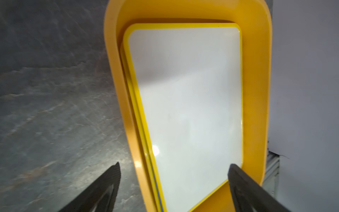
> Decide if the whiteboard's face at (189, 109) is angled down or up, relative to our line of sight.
Down.
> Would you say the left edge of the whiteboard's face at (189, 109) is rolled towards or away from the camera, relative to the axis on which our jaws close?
Towards the camera.
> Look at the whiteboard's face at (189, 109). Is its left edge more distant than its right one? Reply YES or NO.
NO
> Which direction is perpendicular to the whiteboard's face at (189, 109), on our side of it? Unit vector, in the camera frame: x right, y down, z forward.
(0.44, 0.19, -0.88)
